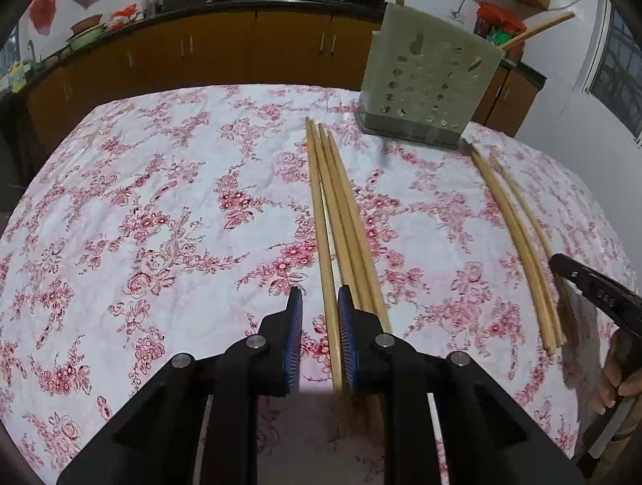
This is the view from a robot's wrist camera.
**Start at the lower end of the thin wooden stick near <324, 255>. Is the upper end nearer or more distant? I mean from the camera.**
more distant

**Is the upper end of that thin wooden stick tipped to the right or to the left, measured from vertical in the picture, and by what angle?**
to the left by 7°

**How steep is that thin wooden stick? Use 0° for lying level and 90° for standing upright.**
0°

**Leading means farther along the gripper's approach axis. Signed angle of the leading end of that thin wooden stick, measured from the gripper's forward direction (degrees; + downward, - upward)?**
-39

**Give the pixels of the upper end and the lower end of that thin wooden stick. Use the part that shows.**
<307, 117> and <340, 391>

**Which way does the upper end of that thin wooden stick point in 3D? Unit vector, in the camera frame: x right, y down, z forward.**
x=-0.10, y=-0.83, z=0.54

